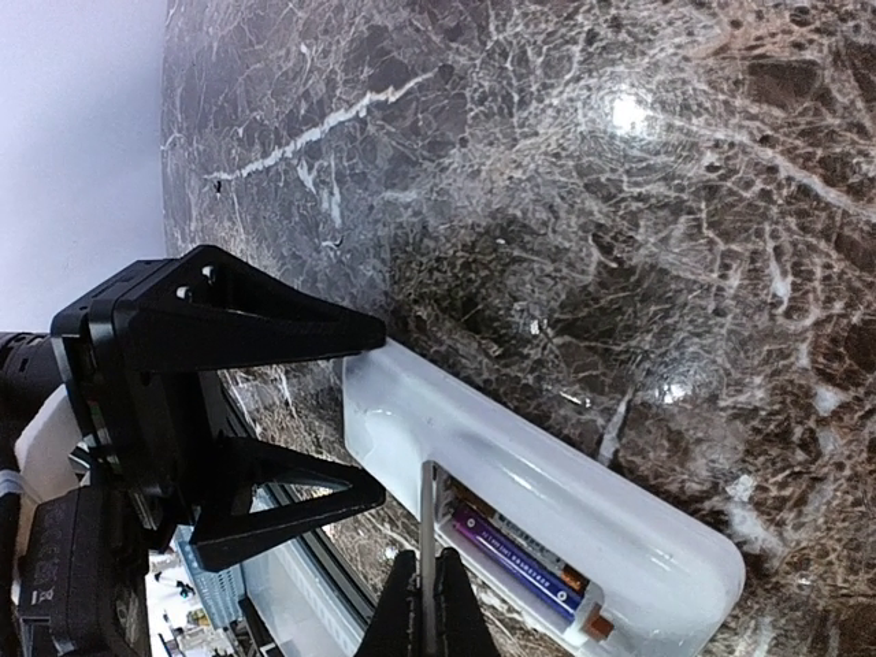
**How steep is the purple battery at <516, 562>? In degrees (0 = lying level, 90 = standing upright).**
1 degree

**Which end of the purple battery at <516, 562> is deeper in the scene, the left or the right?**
The left end

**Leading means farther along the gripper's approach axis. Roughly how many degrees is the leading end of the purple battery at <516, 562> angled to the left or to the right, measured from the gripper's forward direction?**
To the left by 40 degrees

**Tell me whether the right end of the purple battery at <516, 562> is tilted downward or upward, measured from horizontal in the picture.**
Downward

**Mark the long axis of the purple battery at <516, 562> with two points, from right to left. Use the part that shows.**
<579, 612> and <454, 511>

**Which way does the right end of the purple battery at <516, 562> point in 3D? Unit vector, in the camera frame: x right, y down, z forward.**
x=0.66, y=0.38, z=-0.65

